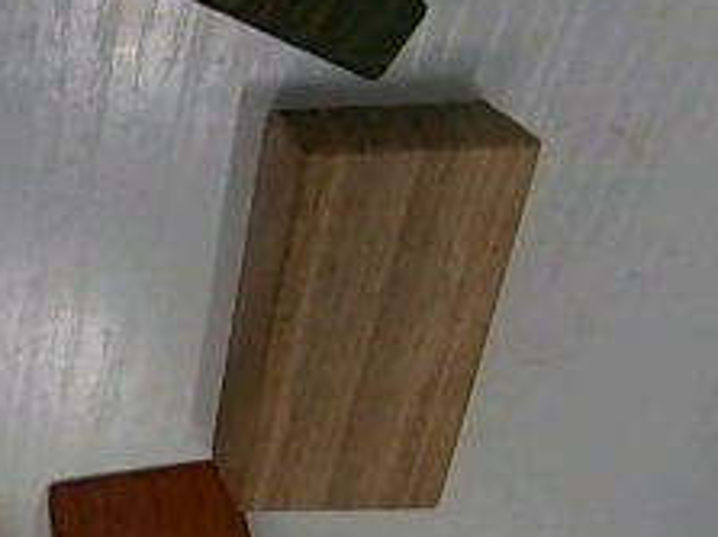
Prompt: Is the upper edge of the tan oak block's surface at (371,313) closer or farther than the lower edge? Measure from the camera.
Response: closer

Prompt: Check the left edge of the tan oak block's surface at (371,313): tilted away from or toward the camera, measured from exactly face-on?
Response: toward

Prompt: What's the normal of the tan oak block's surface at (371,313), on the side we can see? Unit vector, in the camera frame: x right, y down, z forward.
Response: [0.34, 0.47, -0.81]

